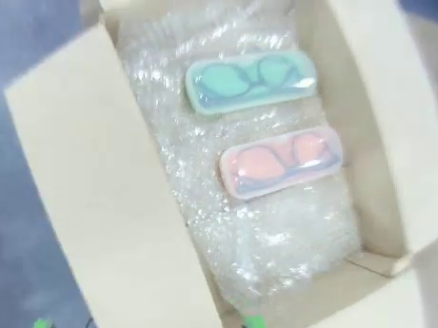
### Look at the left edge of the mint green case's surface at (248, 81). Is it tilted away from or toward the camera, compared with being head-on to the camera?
Toward.

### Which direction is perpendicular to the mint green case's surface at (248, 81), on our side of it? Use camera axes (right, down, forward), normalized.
[0.27, -0.04, -0.96]

